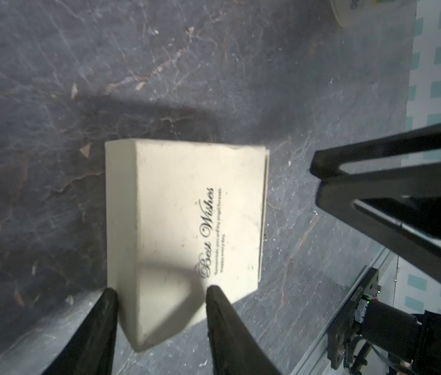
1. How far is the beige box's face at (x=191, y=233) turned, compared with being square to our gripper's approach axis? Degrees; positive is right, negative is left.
34
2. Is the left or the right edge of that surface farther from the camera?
The right edge.
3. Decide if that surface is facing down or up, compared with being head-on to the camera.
Down.
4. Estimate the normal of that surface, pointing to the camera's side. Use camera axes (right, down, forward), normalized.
x=0.74, y=0.10, z=-0.67
